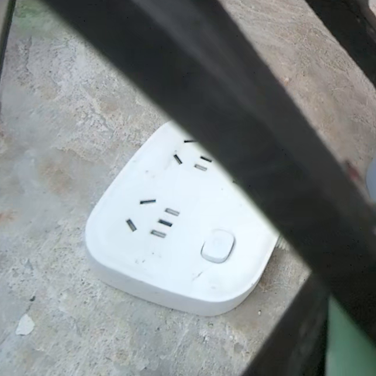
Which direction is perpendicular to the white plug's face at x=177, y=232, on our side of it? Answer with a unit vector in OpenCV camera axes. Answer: x=0.05, y=-0.43, z=-0.90
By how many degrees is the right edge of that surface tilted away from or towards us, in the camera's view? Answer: 2 deg away.
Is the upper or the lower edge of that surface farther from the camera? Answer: Upper.
